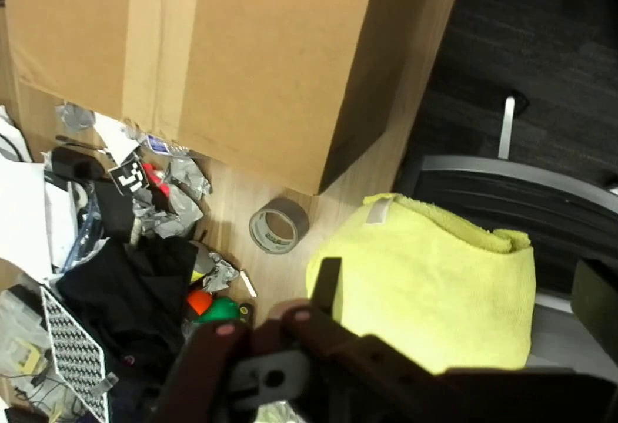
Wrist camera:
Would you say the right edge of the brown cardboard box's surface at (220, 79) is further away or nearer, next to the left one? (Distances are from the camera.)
Nearer.
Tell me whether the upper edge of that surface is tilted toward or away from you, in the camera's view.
Toward.
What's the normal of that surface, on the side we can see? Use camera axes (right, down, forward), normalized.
x=-0.40, y=0.38, z=-0.83
